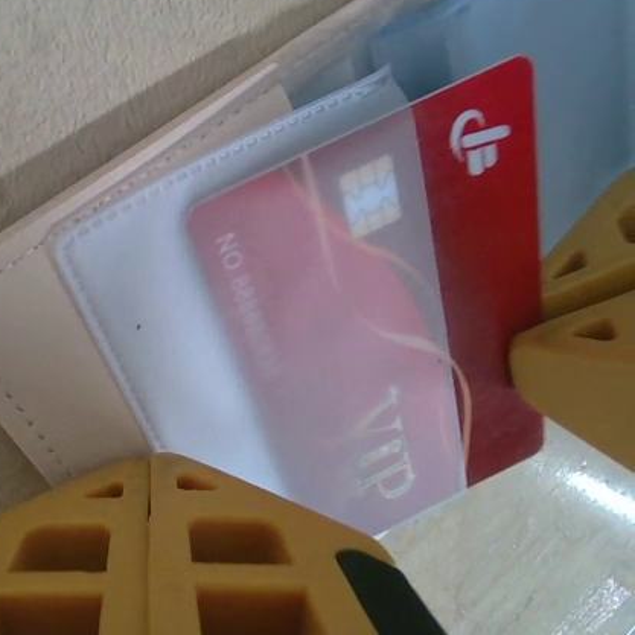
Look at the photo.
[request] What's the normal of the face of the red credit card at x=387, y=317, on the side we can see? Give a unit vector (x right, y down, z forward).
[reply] (0.46, 0.48, -0.75)
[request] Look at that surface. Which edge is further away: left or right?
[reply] right
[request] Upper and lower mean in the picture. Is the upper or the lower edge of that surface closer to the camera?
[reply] upper
